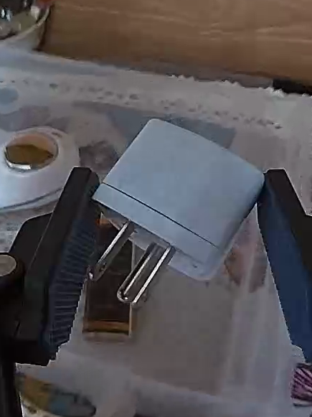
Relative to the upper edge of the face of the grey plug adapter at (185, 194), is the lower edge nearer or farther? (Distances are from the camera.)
Nearer
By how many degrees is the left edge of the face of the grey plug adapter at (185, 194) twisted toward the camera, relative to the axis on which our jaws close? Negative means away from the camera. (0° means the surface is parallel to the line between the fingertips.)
1
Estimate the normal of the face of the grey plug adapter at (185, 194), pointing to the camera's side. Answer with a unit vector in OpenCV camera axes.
x=-0.02, y=-0.38, z=-0.93
